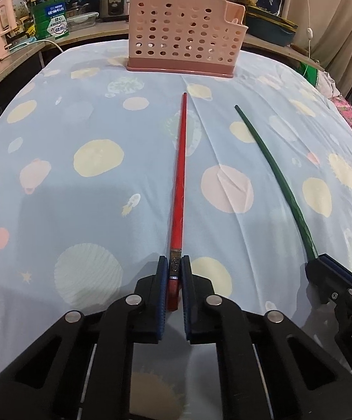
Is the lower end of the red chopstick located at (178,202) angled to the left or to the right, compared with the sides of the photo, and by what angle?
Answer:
left by 4°
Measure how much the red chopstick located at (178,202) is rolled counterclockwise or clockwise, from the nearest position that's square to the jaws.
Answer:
CW by 5°
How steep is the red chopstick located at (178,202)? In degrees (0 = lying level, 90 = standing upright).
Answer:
1°
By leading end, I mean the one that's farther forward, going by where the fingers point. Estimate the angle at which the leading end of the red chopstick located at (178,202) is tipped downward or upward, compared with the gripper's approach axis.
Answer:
up by 46°
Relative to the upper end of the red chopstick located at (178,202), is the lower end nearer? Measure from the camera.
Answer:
yes
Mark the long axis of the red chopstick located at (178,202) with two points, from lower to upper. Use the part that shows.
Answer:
(171,311) and (184,92)
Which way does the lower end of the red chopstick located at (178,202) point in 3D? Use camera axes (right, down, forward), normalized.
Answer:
[-0.06, 0.88, -0.48]
